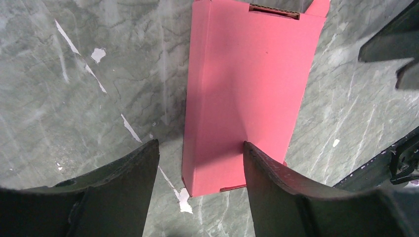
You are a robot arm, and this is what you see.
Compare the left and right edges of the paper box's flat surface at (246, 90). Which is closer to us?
Left.
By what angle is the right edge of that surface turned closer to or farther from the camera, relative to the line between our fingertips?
21 degrees farther.
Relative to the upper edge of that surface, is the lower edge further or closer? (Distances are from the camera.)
Further.
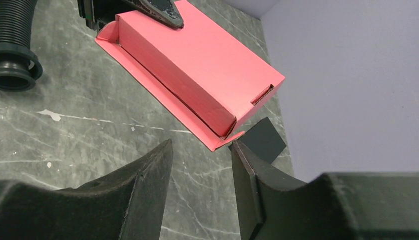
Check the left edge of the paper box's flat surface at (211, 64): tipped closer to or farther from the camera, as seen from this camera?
Closer.
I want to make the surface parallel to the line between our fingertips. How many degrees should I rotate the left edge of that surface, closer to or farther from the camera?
Turn it 18 degrees farther from the camera.
